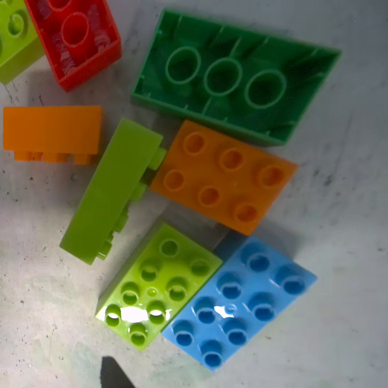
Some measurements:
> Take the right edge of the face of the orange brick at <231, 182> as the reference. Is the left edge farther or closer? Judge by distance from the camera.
closer
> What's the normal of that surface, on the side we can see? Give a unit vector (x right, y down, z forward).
x=0.15, y=0.14, z=-0.98
